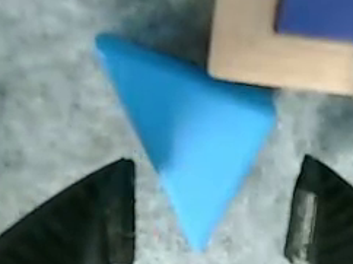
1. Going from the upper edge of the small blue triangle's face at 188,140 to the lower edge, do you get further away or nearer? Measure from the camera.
Further away
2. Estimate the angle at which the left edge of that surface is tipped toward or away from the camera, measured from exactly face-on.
Away from the camera by 6°
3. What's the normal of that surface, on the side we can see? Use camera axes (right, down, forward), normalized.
(-0.11, 0.48, -0.87)
